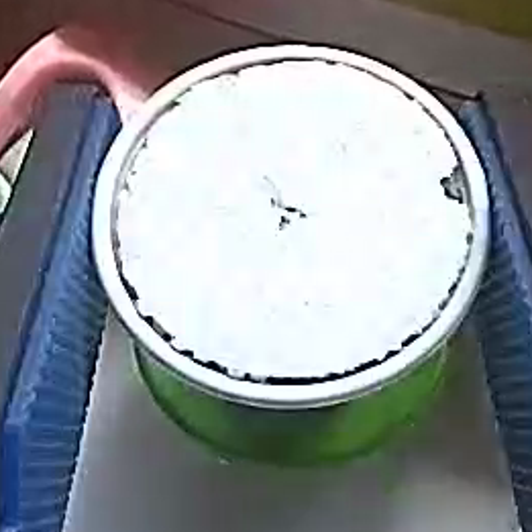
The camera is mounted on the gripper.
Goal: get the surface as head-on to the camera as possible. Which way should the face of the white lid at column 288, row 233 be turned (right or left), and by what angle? Turn it 10° right
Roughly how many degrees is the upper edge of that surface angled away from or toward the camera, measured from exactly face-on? 15° away
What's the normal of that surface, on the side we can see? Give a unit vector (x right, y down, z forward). x=-0.18, y=-0.24, z=-0.95
